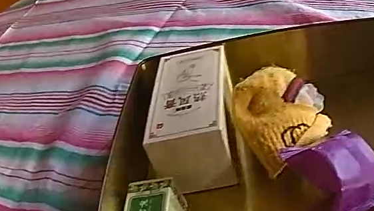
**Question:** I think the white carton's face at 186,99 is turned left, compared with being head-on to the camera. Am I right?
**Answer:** Yes

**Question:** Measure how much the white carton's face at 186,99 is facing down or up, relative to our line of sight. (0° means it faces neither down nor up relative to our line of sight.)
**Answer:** 52 deg up

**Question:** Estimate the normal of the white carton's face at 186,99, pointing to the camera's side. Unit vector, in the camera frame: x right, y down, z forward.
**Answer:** (-0.29, -0.75, -0.60)

